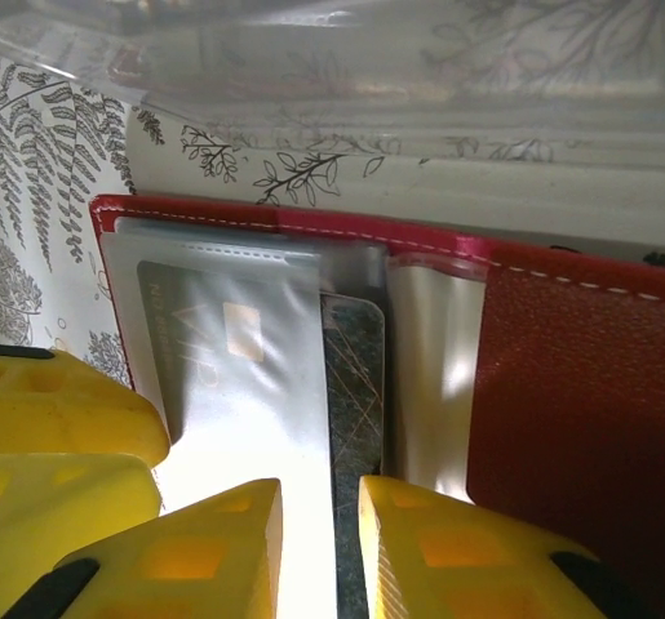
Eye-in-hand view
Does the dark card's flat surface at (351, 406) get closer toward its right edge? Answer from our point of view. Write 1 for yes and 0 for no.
1
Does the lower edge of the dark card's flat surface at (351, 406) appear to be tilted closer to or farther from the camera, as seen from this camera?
farther from the camera
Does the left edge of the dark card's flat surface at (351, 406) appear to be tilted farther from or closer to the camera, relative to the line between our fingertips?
farther from the camera
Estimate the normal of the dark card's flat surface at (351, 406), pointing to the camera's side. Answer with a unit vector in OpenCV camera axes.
x=-0.51, y=0.36, z=-0.78
